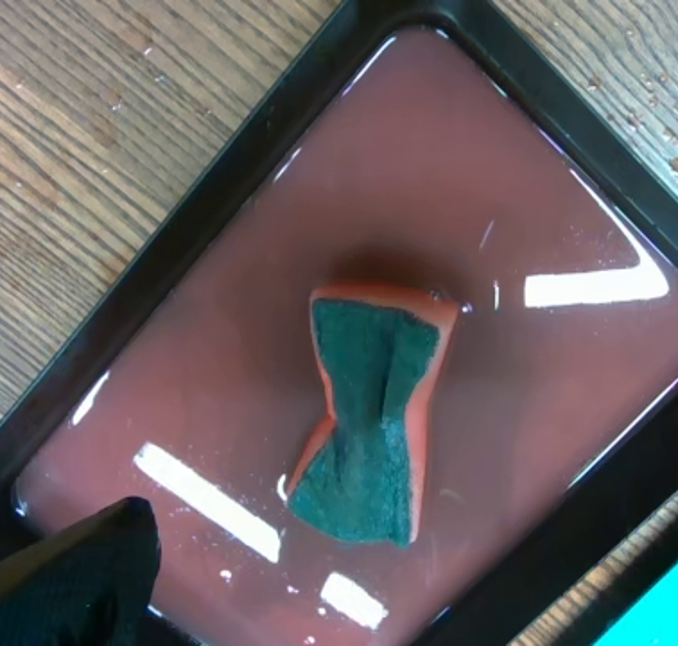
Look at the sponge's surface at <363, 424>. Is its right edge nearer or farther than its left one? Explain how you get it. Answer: Normal (right, down, forward): x=-0.18, y=0.25, z=-0.95
Result: Nearer
